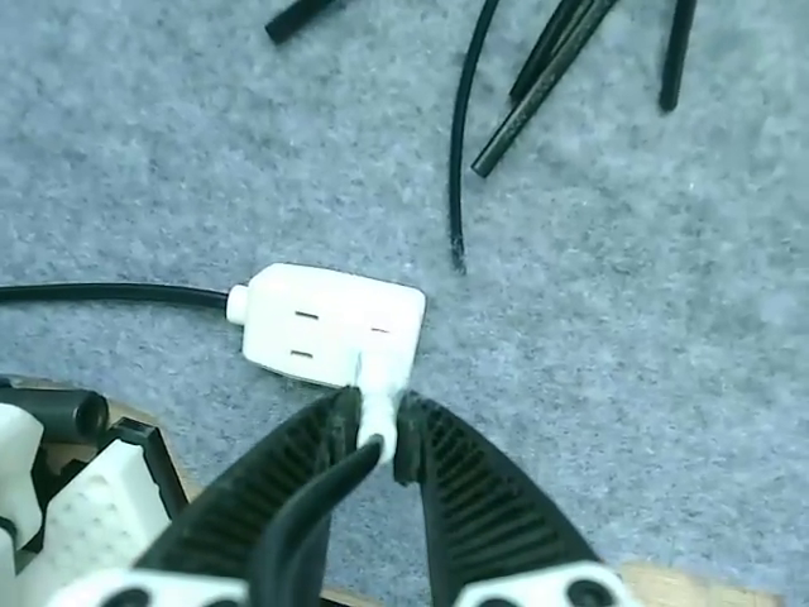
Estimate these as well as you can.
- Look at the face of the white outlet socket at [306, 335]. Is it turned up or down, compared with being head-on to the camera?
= Down
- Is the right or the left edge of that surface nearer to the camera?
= Right
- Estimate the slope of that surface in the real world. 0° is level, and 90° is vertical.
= 7 degrees
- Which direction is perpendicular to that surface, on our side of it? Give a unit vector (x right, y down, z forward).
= x=-0.17, y=0.19, z=-0.97
